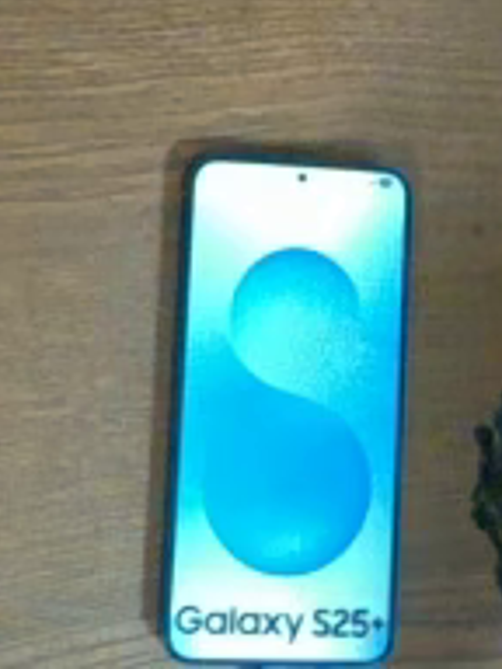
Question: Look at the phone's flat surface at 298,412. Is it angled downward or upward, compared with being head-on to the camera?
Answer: Down

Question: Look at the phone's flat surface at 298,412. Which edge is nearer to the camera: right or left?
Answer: Left

